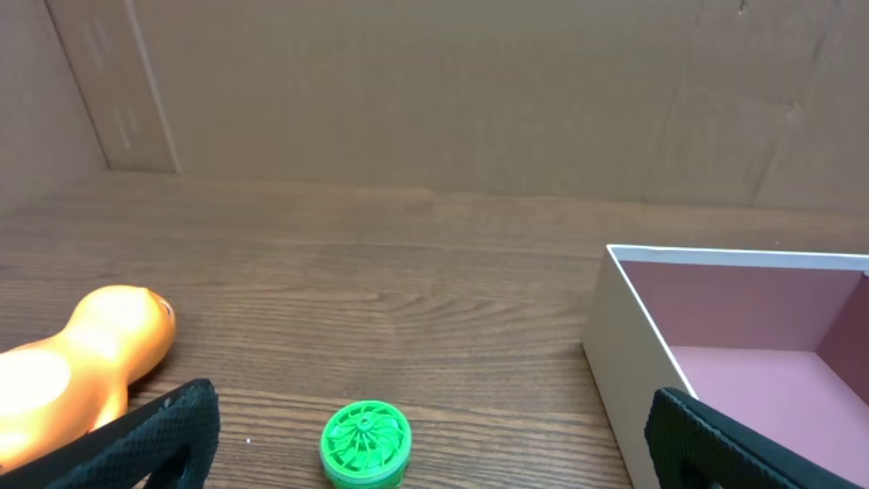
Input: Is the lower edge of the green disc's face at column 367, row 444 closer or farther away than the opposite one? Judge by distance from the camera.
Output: Closer
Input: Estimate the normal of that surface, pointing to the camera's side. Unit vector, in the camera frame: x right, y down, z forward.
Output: [0.04, -0.85, -0.53]
